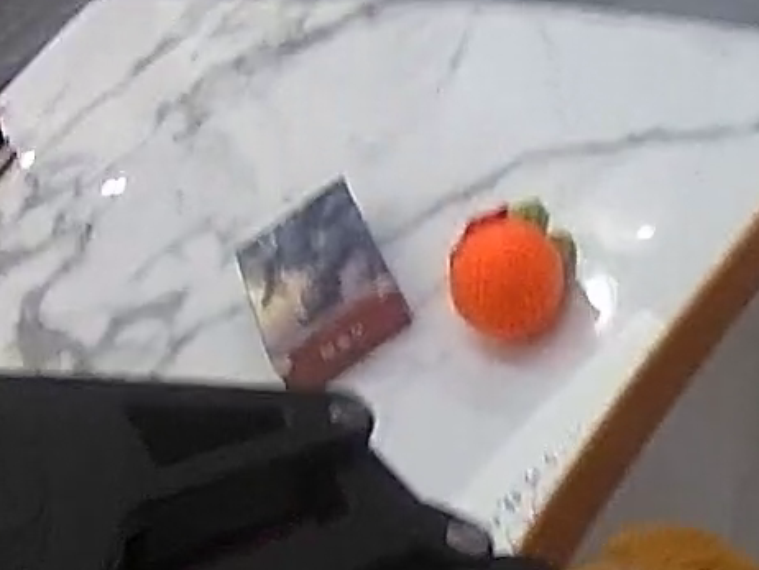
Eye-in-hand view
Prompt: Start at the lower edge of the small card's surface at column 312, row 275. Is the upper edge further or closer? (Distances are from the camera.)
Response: further

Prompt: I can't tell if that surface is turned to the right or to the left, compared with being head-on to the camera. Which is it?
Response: to the left

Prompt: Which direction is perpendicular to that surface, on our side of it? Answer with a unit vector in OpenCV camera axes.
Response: (-0.43, -0.69, -0.58)

